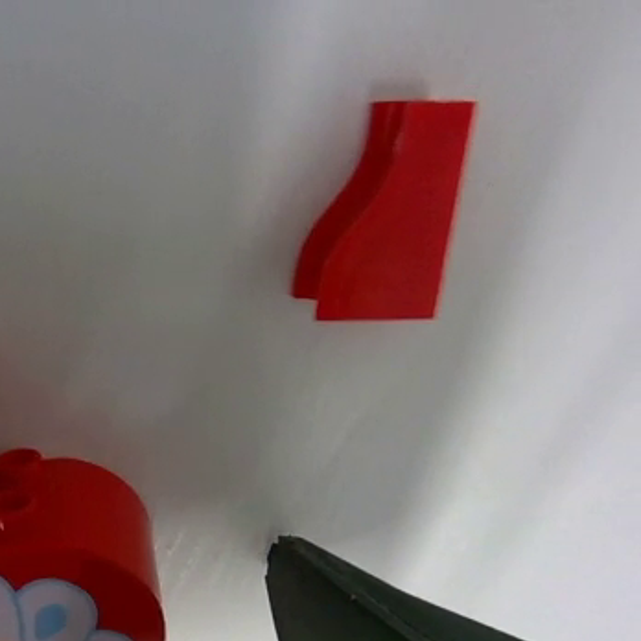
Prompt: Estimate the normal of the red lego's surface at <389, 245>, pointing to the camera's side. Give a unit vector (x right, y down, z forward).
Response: (0.24, 0.27, -0.93)

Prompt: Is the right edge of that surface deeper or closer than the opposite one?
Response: Deeper.

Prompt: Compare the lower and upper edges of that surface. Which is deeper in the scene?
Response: The lower edge.

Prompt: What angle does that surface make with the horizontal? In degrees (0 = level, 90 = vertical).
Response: 3°.

